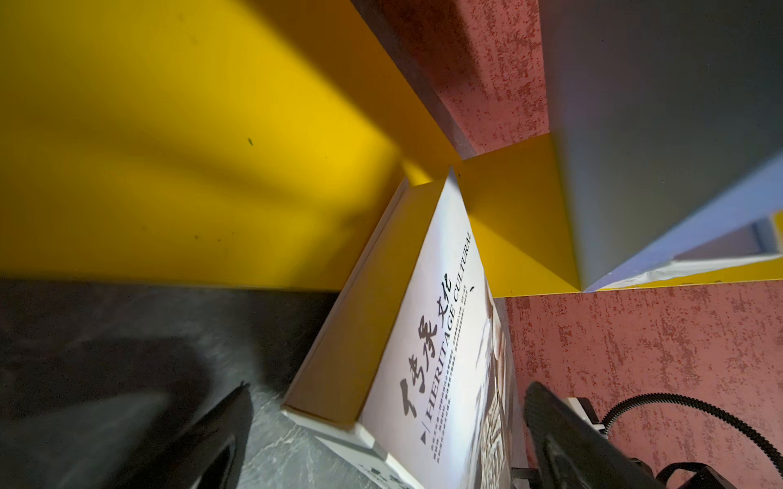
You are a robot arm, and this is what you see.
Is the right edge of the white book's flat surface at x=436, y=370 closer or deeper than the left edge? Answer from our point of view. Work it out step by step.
Normal (right, down, forward): (0.85, -0.09, -0.52)
Result: Deeper
